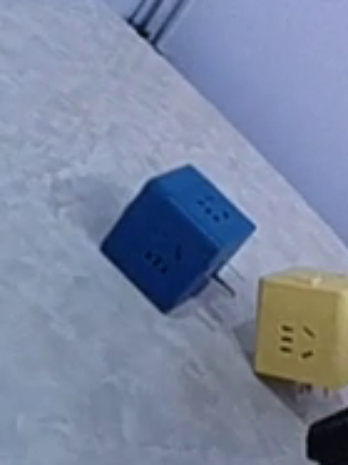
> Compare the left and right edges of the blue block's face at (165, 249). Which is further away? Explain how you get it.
Normal (right, down, forward): [-0.42, 0.22, -0.88]
Result: the left edge
